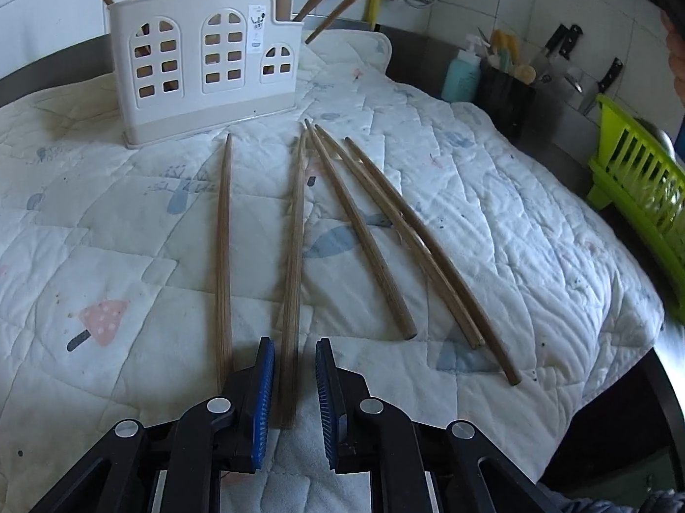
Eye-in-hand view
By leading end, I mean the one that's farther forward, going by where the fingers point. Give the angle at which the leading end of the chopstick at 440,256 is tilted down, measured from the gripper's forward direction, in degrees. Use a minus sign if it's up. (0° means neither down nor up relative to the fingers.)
-37
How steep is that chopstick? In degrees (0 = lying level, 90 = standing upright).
1 degree.
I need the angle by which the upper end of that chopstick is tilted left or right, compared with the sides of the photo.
Left by 35 degrees.
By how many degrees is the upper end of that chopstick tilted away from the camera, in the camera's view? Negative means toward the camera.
32
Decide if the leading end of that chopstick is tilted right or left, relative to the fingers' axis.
Left.
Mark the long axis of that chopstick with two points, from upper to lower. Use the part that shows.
345,139 and 516,385
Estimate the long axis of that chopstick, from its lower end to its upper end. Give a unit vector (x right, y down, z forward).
x=-0.38, y=-0.73, z=0.57
